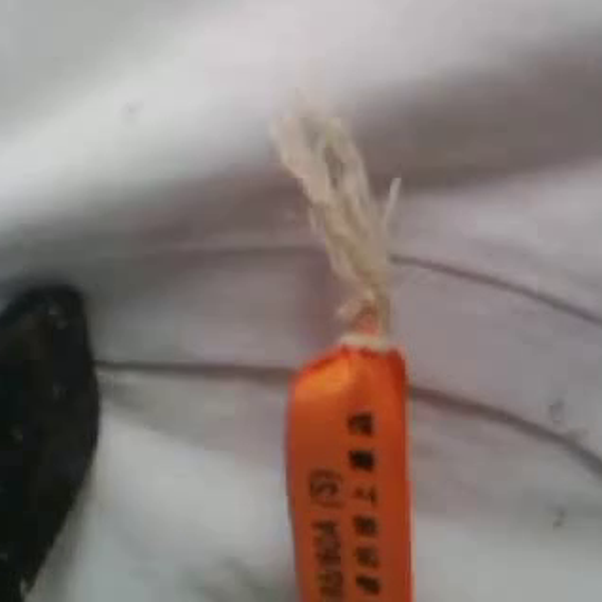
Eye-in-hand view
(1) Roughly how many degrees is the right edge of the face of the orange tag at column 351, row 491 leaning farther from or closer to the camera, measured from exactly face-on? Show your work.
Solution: Normal (right, down, forward): x=-0.14, y=0.37, z=-0.92
Result: Closer to the camera by 6 deg.
